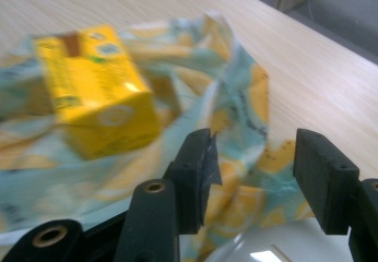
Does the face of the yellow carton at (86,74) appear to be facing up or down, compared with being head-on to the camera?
Up
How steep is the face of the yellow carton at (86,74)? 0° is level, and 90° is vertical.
2°
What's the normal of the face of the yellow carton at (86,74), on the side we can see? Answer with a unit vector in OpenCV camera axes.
(-0.06, -0.55, -0.83)
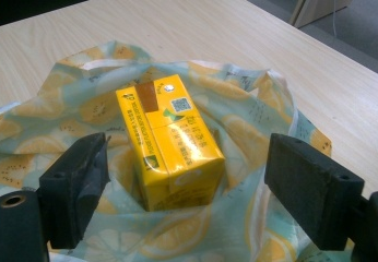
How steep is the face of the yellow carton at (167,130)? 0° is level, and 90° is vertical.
2°
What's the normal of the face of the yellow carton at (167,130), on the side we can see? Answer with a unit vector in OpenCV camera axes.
(0.05, -0.58, -0.82)
